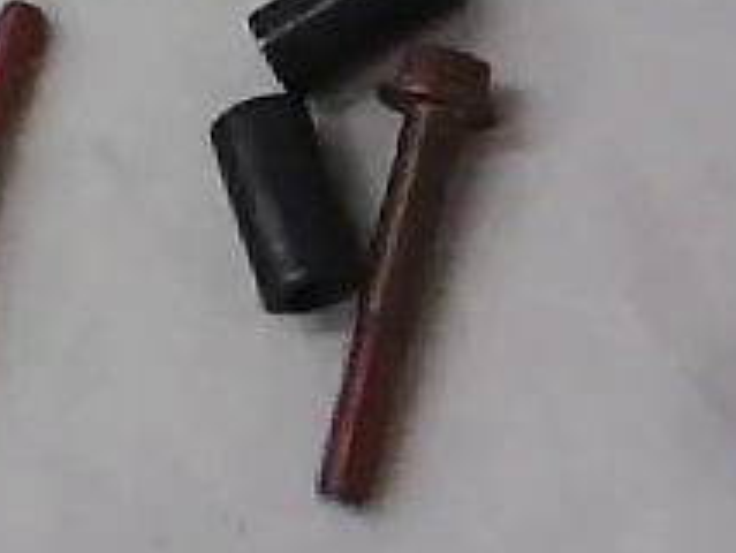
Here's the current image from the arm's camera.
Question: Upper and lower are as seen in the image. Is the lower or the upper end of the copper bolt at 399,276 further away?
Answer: Upper.

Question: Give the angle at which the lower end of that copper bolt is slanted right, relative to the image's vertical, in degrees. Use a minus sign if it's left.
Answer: -14

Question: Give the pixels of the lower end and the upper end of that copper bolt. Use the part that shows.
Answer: 344,503 and 455,48

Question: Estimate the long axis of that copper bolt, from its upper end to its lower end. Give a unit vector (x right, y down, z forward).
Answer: x=-0.23, y=0.95, z=-0.20

